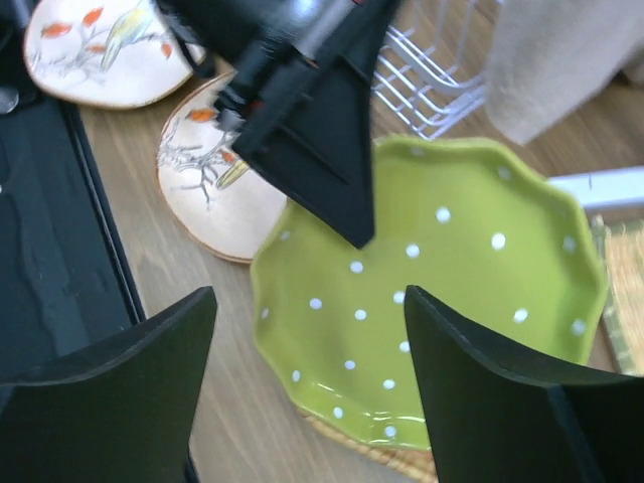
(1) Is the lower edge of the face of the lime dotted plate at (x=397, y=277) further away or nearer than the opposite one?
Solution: further away
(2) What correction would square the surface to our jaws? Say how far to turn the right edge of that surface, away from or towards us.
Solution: turn it 4 degrees away from us
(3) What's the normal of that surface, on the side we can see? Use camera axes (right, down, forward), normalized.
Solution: (-0.07, 0.27, -0.96)
